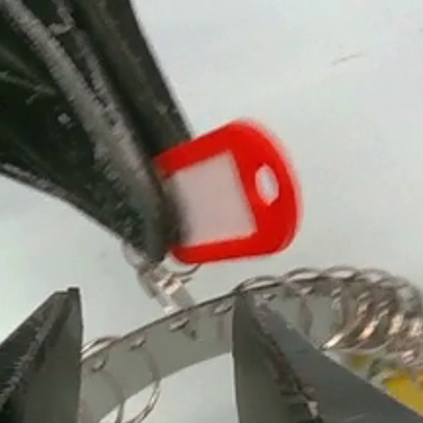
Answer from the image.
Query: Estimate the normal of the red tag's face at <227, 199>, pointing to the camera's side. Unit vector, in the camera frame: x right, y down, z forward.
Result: [-0.81, 0.25, -0.53]
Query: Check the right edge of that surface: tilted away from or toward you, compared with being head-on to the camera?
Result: Toward me
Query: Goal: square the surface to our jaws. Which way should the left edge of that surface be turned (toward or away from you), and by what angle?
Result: Turn it toward me by 57 deg
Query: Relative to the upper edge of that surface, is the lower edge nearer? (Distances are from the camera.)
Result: No
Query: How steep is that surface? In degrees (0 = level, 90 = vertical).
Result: 73 deg
